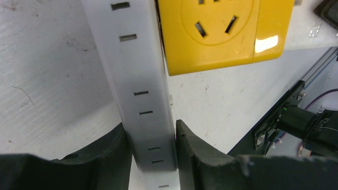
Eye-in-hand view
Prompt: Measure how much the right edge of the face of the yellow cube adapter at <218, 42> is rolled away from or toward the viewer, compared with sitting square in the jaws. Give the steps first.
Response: Normal (right, down, forward): [-0.06, 0.46, -0.88]
Line between the fingertips: [1.00, 0.01, 0.03]
Result: 5° toward

